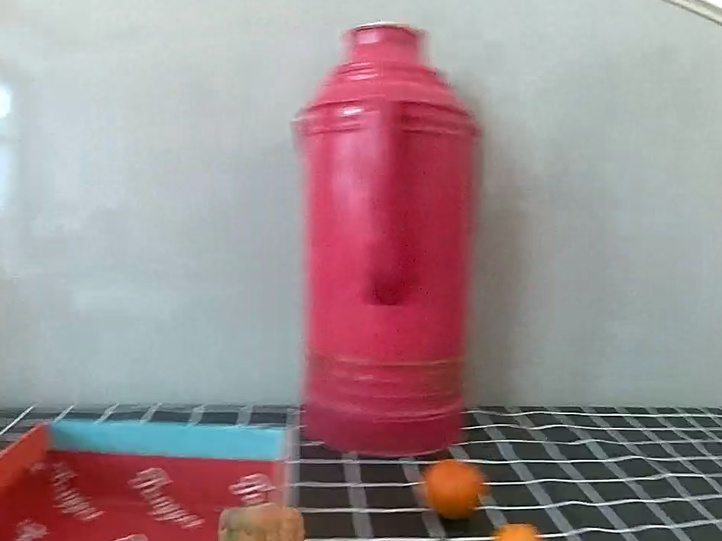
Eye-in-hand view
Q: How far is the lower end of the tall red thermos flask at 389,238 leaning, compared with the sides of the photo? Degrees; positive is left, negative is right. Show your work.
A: Ends: lower 373,454; upper 393,24
Result: 3
